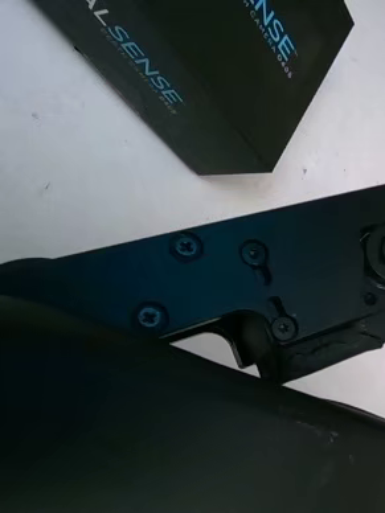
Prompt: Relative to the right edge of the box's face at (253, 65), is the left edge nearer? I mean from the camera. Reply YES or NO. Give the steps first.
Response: Normal (right, down, forward): (0.61, 0.05, -0.79)
Result: YES

